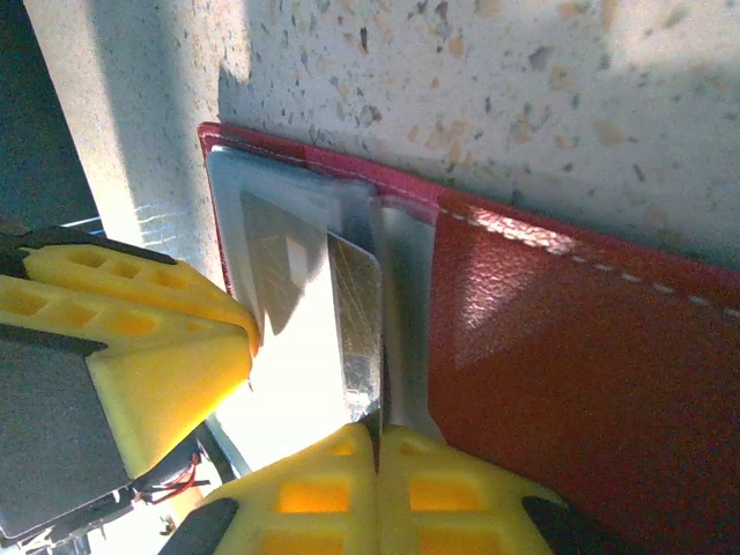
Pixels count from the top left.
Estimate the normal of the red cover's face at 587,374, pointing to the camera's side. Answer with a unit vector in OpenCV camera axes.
(-0.75, 0.30, -0.59)
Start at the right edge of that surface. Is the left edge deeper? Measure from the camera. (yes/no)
yes
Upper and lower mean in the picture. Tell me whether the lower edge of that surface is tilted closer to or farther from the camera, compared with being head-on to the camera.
farther
